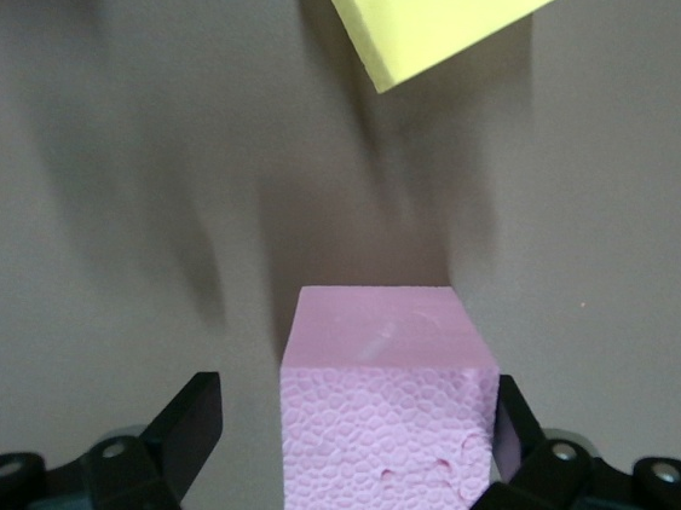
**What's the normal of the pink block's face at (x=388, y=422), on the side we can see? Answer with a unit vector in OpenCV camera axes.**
(0.00, 0.26, -0.97)

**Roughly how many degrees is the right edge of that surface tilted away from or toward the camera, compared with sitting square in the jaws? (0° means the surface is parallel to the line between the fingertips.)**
away from the camera by 5°

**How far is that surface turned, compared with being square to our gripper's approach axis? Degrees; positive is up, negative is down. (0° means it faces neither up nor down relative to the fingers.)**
-7

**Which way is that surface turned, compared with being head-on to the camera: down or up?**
down

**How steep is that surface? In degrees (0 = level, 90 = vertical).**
2°

